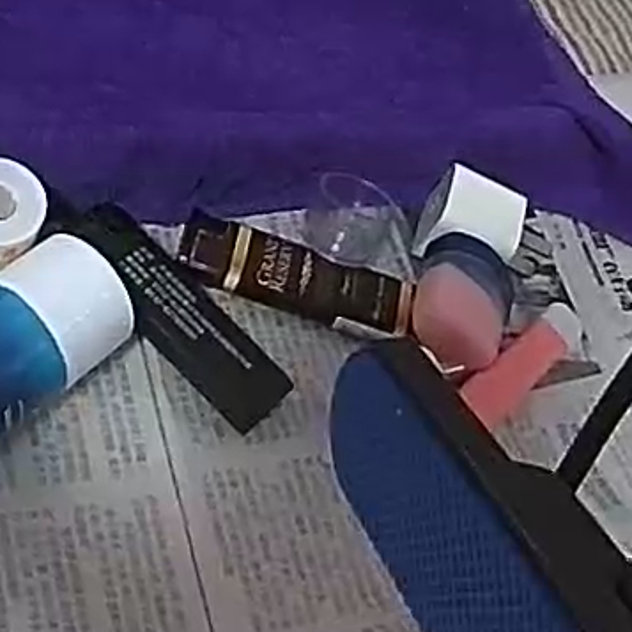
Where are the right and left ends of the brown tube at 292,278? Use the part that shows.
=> 407,317 and 178,238
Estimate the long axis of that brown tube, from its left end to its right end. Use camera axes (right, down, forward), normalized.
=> [0.92, 0.32, 0.23]
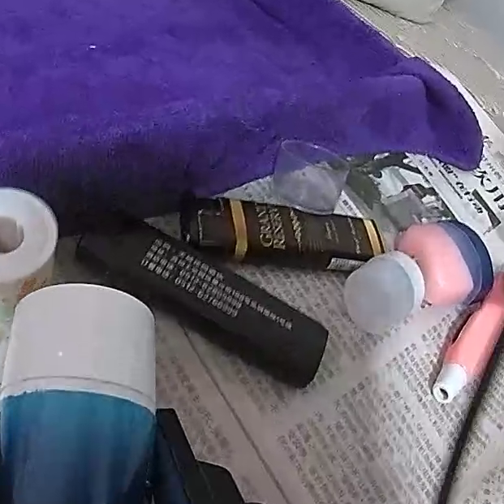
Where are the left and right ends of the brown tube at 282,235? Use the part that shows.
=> 179,220 and 384,253
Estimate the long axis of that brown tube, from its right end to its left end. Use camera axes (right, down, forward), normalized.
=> [-0.92, -0.12, -0.36]
